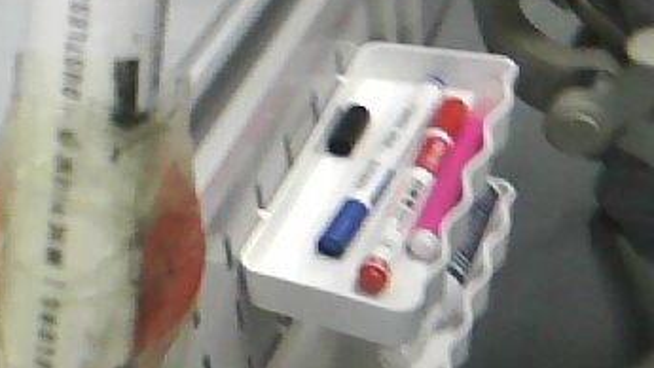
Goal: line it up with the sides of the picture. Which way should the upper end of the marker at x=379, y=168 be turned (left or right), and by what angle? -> Turn it 31° left.
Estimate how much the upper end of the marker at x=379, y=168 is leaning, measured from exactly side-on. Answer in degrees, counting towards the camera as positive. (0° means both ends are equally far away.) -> -47
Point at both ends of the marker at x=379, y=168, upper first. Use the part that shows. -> x=435, y=76 and x=326, y=256
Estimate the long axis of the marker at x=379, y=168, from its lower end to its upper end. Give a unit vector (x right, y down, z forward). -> [0.37, -0.61, 0.70]
